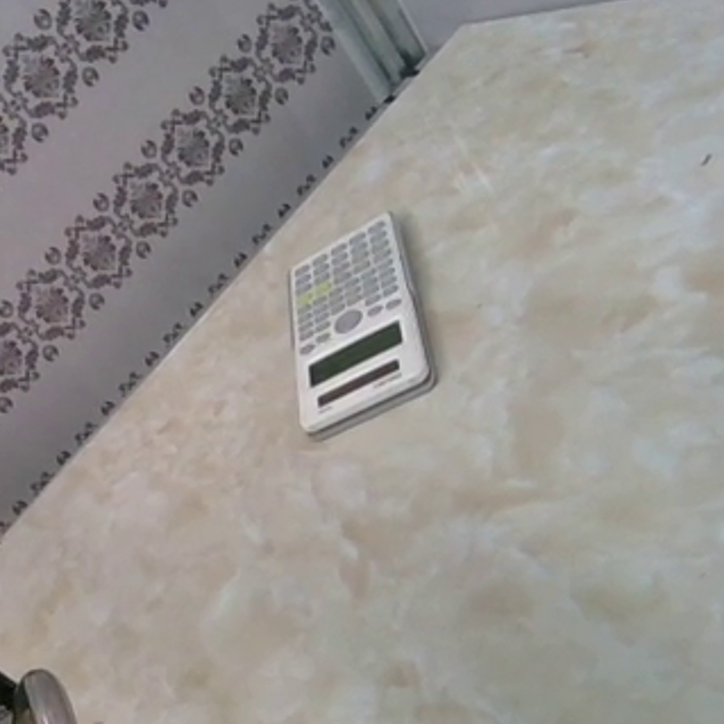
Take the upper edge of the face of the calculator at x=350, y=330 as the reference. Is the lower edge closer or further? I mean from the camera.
Closer
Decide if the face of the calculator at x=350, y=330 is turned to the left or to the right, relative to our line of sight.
To the left
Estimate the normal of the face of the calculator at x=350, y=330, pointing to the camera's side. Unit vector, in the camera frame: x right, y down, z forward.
(-0.48, -0.64, -0.60)
